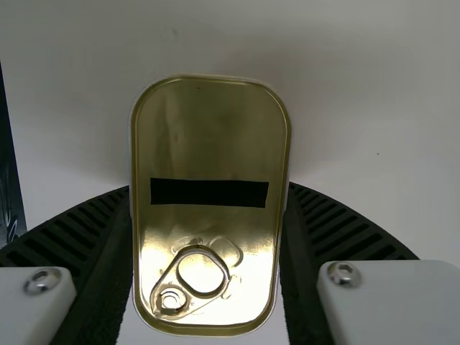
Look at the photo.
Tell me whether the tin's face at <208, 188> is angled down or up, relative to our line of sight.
down
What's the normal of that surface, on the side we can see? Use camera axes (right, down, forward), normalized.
(0.04, 0.23, -0.97)
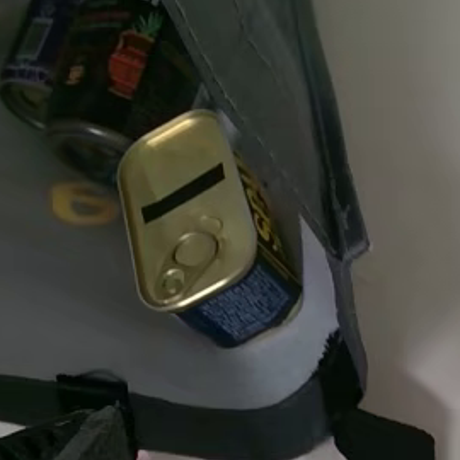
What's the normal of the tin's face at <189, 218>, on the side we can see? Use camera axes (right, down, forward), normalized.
(-0.50, -0.52, -0.70)
